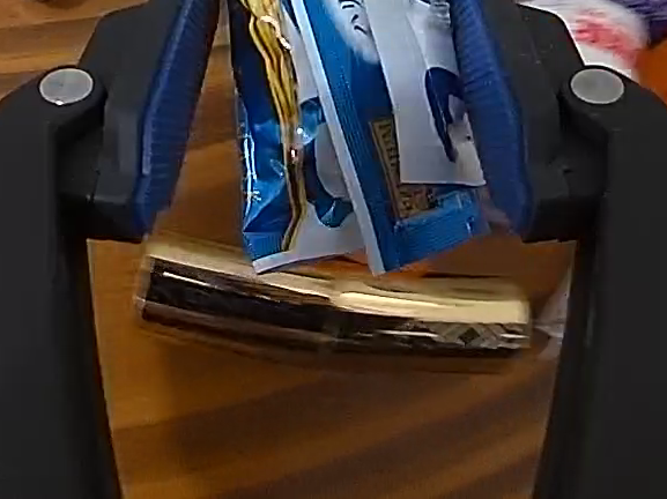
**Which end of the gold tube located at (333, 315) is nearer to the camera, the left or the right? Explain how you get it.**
Ends: right (531, 327); left (138, 277)
Axis, left to right (right, down, forward): [0.96, 0.16, 0.22]
Result: Left.

